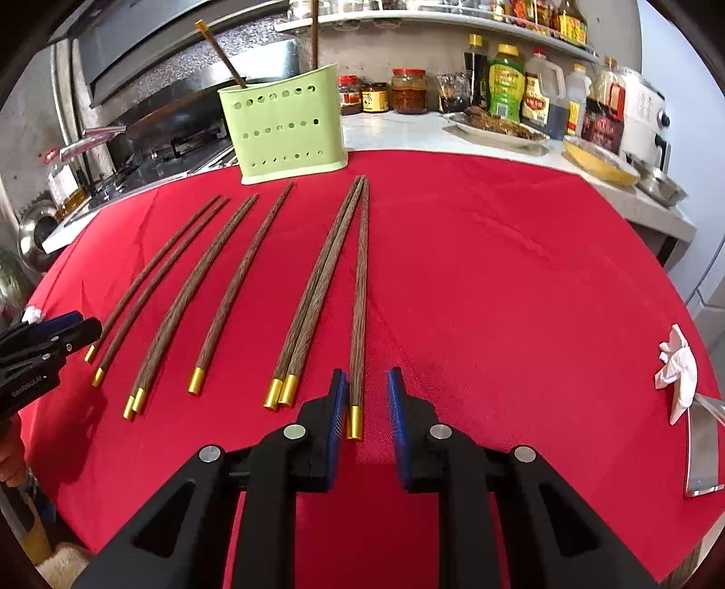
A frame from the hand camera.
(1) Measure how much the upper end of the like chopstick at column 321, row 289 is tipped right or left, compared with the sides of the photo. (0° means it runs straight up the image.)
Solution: Right by 19 degrees
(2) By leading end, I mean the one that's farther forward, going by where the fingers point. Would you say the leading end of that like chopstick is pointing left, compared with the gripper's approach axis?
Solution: No
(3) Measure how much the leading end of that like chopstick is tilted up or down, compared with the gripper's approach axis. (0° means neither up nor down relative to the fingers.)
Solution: Up by 36 degrees
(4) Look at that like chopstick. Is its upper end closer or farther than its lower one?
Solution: Farther
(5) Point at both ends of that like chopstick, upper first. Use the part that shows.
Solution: column 364, row 176 and column 284, row 405
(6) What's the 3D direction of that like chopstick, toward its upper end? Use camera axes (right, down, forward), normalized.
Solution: [0.16, -0.73, 0.67]
